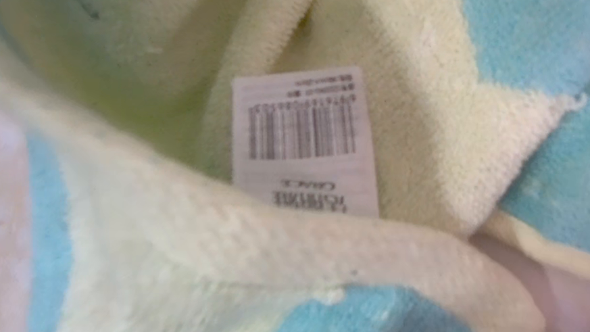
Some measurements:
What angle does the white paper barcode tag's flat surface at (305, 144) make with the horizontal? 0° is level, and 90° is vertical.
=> 19°
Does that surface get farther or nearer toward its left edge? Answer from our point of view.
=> farther
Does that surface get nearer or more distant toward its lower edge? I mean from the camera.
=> nearer
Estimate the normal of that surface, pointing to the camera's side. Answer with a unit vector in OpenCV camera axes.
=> (-0.37, -0.13, -0.92)
